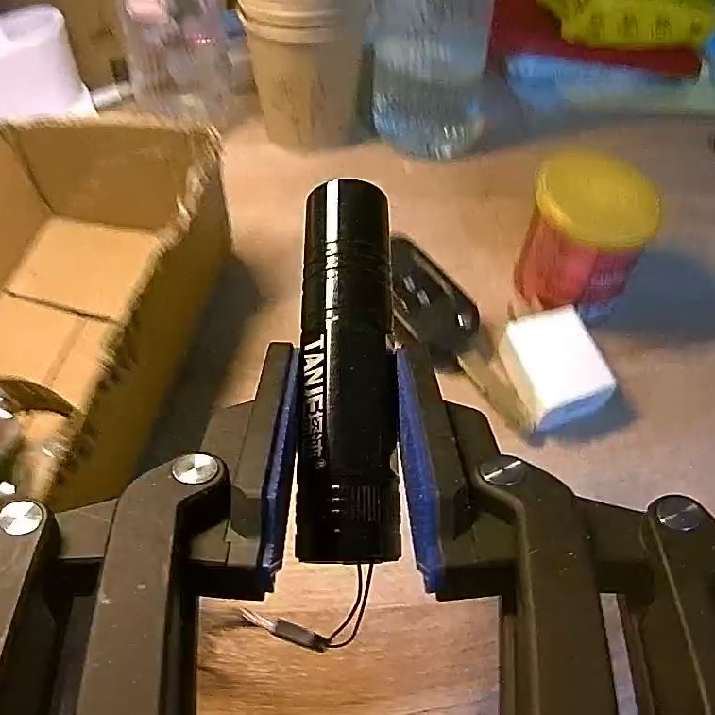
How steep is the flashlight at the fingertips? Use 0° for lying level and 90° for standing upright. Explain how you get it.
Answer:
Ends: upper (355, 179); lower (343, 564)
Axis, lower to upper (right, down, forward): (0.02, -0.93, 0.37)
Up: (0.04, -0.51, -0.86)
Result: 9°
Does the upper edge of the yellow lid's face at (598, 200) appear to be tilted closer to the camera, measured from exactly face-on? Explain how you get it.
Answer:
Normal (right, down, forward): (0.00, -0.49, -0.87)
Result: nope
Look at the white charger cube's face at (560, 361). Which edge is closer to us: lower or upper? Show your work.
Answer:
Normal (right, down, forward): (0.01, -0.52, -0.86)
Result: lower
